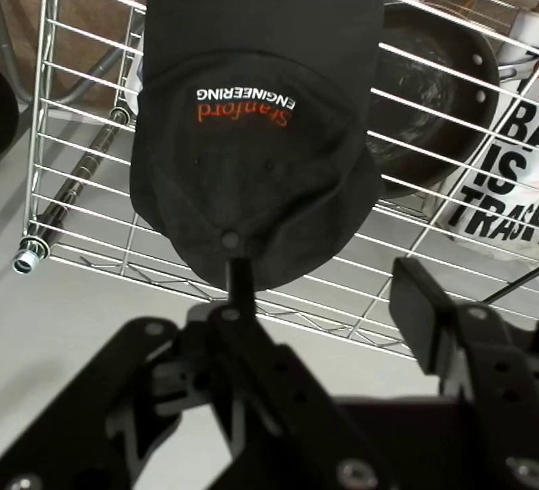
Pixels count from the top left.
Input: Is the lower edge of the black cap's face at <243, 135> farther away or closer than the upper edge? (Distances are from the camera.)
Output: Farther away
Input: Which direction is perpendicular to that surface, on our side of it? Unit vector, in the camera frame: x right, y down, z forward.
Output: (0.01, 0.45, -0.89)
